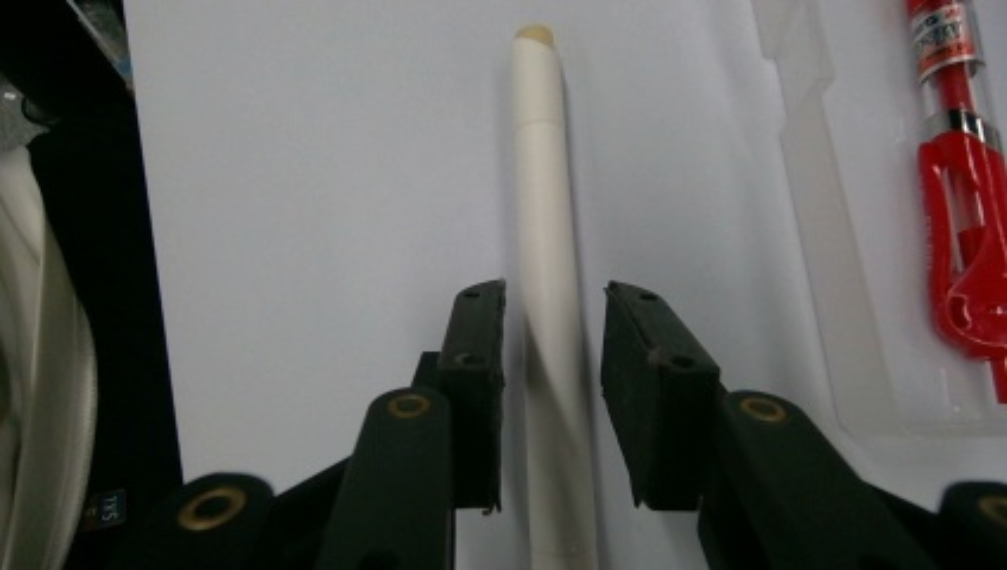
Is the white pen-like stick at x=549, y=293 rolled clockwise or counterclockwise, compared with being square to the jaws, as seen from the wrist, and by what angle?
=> 3 degrees counterclockwise
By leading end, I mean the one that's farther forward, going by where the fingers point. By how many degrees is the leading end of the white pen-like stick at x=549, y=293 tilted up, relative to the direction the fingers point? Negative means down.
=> 58
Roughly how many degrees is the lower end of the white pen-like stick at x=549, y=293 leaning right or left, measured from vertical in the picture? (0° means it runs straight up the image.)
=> 3 degrees right
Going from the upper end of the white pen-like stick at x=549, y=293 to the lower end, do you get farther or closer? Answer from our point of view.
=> closer
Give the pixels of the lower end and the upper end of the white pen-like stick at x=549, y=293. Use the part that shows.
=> x=565, y=569 and x=533, y=24
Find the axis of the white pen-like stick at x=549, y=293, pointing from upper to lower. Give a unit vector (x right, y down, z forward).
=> (0.04, 0.97, -0.24)
